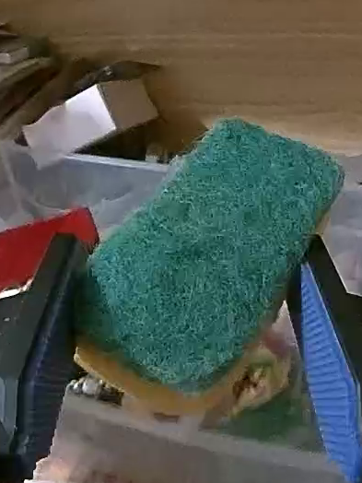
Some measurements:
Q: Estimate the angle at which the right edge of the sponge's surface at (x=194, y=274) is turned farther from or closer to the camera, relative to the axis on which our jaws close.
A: Closer to the camera by 4 deg.
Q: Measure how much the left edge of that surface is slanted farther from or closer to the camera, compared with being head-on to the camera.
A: Farther from the camera by 4 deg.
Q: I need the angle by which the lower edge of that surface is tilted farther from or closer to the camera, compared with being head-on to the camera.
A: Closer to the camera by 26 deg.
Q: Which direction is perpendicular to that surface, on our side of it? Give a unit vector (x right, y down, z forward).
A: x=-0.08, y=-0.48, z=-0.87
